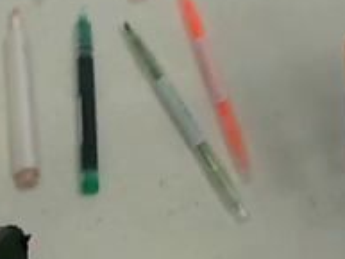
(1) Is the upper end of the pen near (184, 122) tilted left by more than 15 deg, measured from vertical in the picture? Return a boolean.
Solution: true
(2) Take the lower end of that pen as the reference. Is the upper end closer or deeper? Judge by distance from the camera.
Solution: deeper
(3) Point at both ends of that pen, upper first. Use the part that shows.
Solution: (124, 24) and (244, 219)
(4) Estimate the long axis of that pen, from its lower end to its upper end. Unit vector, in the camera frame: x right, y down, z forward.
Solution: x=-0.50, y=-0.83, z=0.25
